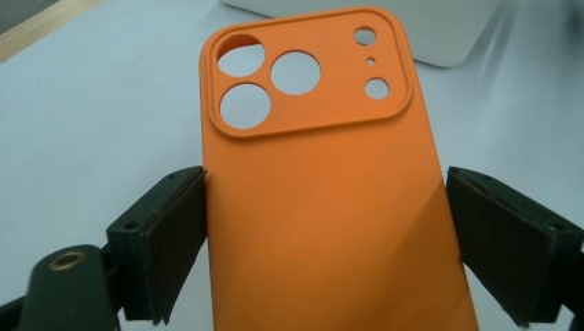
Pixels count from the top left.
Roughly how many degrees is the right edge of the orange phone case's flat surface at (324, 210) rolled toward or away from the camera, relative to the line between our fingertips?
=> Toward the camera by 3°.
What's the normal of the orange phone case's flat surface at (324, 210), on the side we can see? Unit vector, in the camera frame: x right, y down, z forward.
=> [-0.05, -0.22, -0.97]
